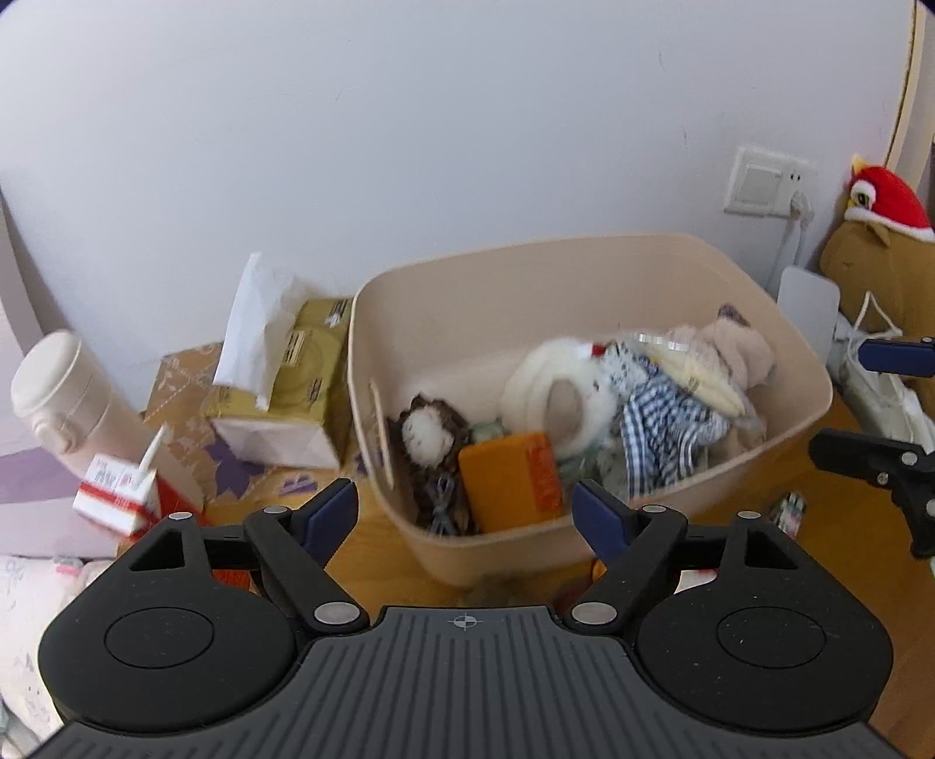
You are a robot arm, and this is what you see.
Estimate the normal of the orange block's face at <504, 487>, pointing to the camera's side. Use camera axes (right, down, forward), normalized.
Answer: (-0.41, 0.00, -0.91)
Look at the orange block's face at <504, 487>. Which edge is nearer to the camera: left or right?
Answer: Right
